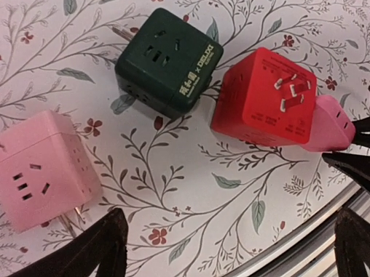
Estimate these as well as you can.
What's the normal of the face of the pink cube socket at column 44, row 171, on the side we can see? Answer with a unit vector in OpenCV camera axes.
(0.24, -0.03, -0.97)
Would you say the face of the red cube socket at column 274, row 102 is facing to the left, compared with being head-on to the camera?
No
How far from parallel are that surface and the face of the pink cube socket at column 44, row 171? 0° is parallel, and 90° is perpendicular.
2 degrees
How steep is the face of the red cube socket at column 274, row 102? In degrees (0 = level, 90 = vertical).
3 degrees
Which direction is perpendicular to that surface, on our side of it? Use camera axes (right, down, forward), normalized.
(0.26, 0.00, -0.97)
